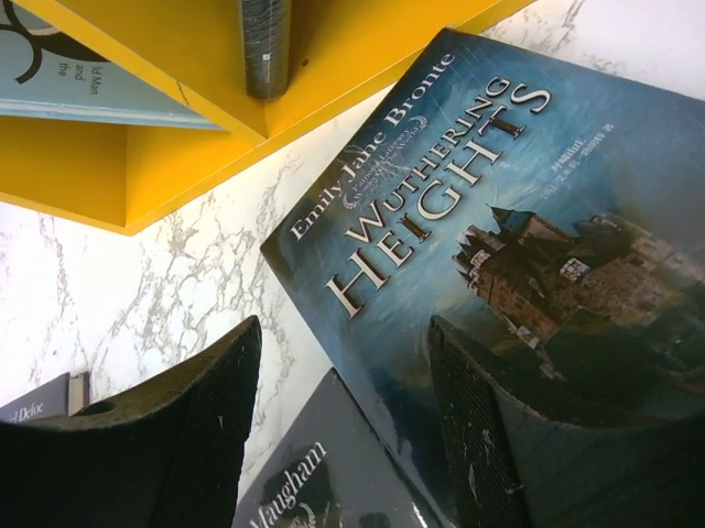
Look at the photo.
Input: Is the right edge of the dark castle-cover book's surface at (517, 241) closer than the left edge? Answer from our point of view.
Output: yes
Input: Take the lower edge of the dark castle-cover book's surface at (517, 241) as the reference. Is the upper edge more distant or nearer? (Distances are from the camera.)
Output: more distant
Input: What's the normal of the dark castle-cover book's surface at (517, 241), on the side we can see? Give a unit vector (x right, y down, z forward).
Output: x=-0.56, y=-0.34, z=-0.75
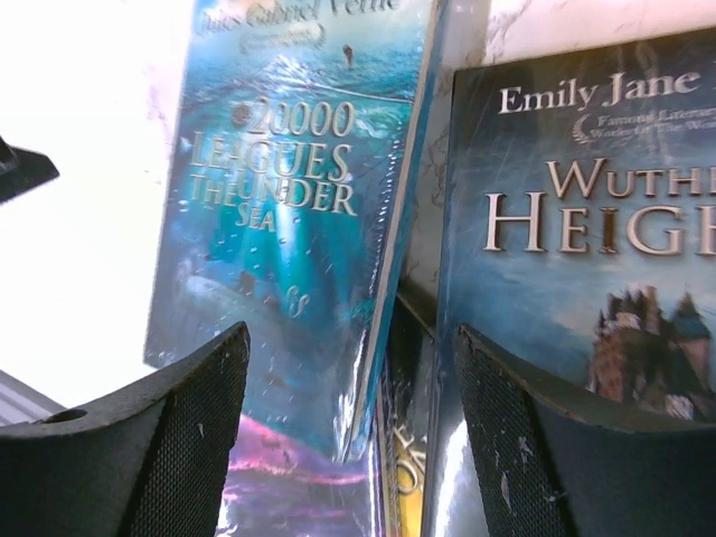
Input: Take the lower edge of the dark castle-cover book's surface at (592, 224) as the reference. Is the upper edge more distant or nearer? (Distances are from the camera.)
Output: more distant
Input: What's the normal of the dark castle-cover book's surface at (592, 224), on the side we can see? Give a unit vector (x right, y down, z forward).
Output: x=-0.46, y=-0.12, z=-0.88
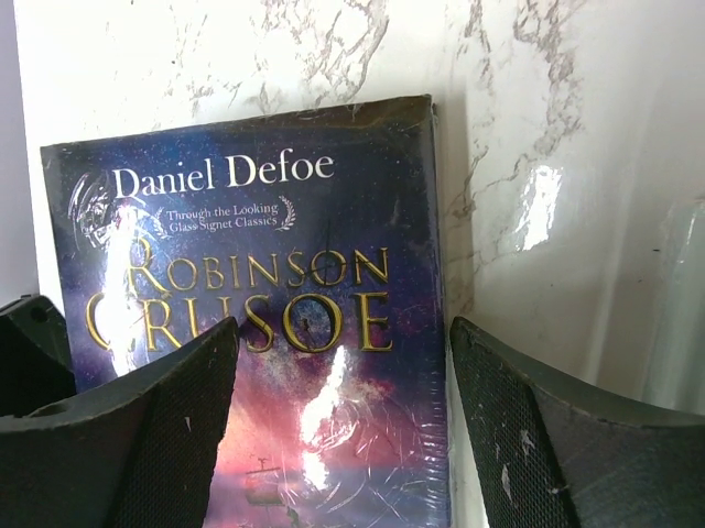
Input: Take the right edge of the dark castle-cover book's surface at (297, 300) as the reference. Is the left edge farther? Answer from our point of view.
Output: yes
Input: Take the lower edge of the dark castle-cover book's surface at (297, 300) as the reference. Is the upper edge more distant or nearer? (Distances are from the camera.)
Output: nearer
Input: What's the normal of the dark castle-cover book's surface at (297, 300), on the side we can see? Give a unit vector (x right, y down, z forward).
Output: x=-0.22, y=0.12, z=-0.97
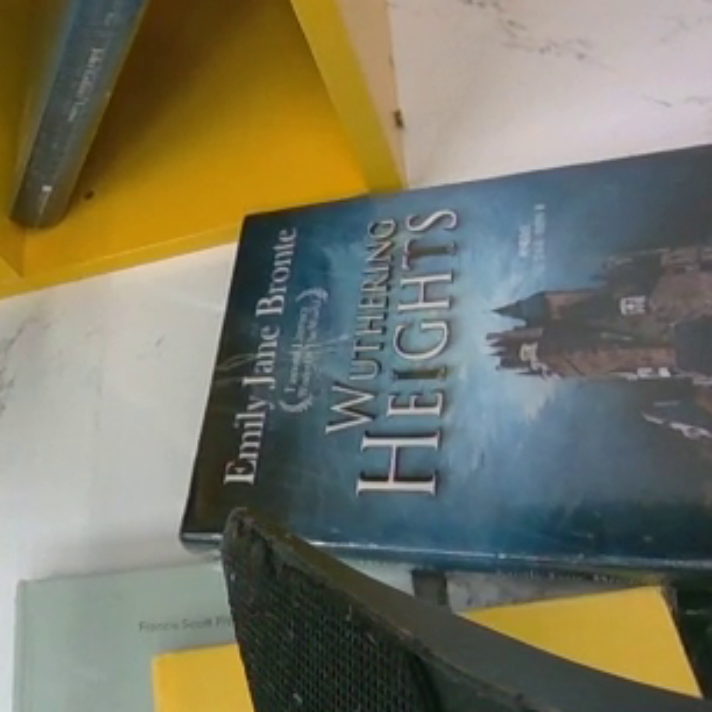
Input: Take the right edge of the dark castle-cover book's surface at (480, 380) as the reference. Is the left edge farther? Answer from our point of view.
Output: yes
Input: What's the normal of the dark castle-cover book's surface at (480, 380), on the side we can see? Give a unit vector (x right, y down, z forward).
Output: x=-0.23, y=-0.55, z=-0.80
